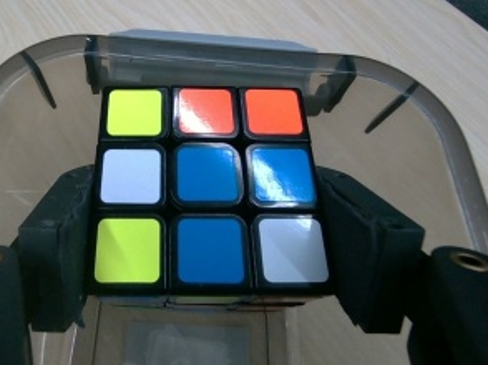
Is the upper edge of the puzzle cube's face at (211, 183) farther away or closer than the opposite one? farther away
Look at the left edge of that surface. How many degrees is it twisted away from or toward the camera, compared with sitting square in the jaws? 0 deg
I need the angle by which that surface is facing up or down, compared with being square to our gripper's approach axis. up by 42 deg
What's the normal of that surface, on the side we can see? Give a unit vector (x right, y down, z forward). x=0.20, y=-0.37, z=-0.91
